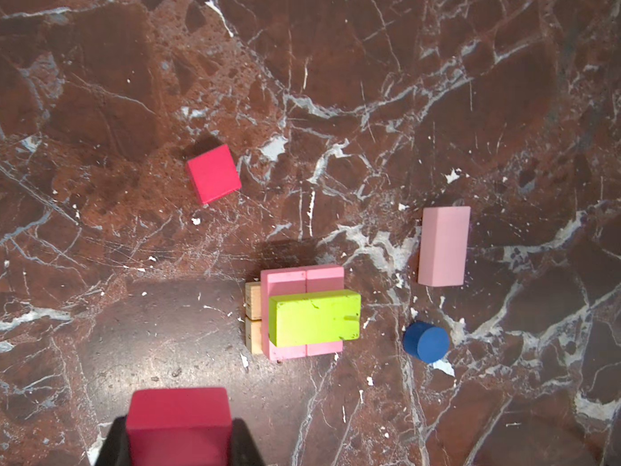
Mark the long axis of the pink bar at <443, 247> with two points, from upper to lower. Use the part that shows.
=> <445, 206> and <441, 287>
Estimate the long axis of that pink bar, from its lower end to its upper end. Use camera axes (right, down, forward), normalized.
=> (-0.03, -1.00, -0.07)
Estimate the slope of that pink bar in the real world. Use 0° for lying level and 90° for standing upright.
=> 0 deg.
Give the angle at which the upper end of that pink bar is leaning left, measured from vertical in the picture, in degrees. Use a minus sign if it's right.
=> -3
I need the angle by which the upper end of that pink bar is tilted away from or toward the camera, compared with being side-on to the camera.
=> Toward the camera by 7 deg.
